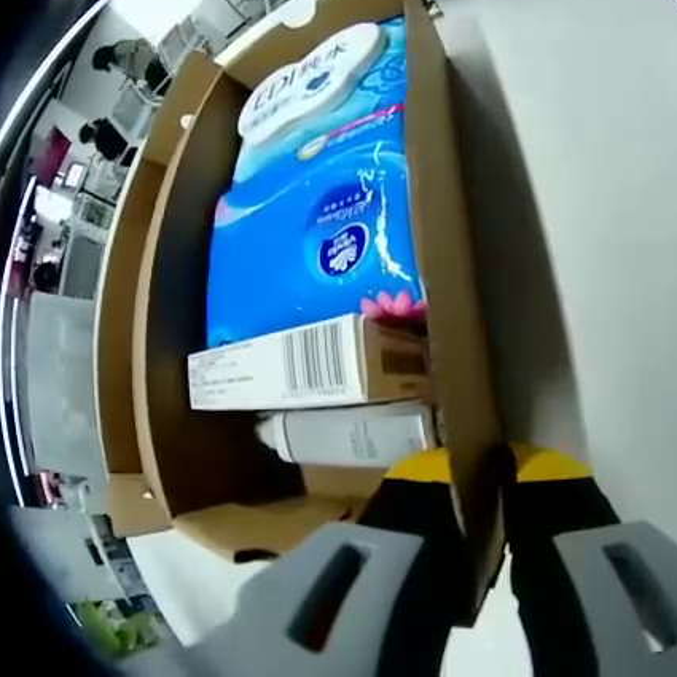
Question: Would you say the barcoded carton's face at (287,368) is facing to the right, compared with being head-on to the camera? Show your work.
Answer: Normal (right, down, forward): (-0.60, -0.09, -0.79)
Result: No

